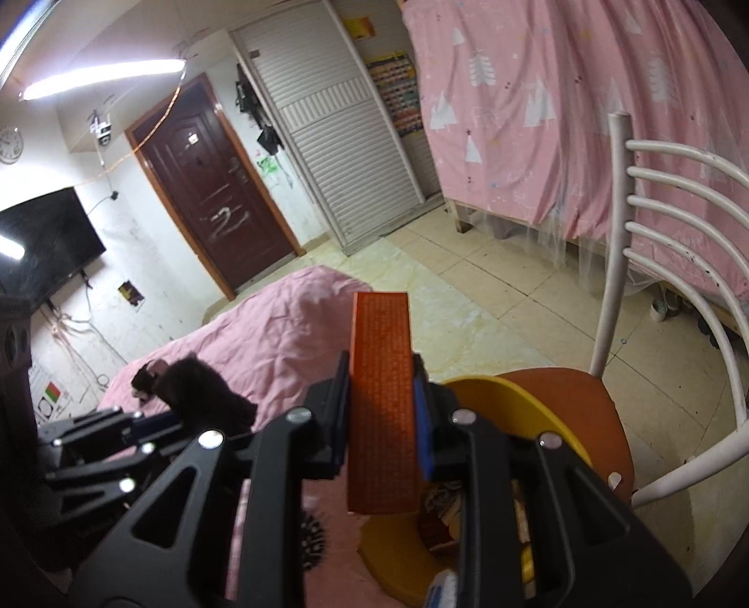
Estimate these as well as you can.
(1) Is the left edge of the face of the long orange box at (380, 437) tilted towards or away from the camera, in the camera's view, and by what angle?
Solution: Towards the camera by 2°
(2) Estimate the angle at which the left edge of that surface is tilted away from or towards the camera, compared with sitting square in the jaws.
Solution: Towards the camera by 2°
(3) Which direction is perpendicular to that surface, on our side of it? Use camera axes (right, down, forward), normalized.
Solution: (0.02, -0.53, -0.85)
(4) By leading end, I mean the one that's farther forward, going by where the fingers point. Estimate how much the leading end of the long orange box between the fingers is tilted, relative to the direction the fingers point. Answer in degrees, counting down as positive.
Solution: -40
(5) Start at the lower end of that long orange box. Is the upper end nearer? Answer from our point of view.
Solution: No
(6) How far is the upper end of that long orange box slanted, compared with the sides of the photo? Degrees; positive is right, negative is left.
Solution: -1
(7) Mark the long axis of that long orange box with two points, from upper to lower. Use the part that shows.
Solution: (380, 291) and (382, 514)
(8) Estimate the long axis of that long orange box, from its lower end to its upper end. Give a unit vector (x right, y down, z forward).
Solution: (0.00, -0.84, 0.55)
